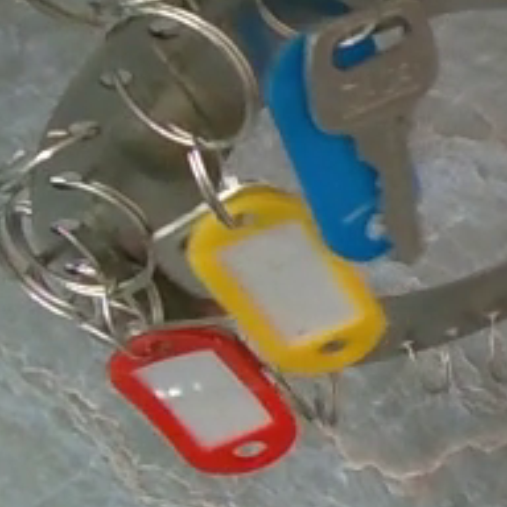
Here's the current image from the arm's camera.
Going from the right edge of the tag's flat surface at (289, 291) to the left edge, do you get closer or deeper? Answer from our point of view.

Closer

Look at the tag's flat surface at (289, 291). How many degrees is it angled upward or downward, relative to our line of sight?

40 deg down

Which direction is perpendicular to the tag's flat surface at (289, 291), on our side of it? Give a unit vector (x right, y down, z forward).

x=0.16, y=0.61, z=-0.77

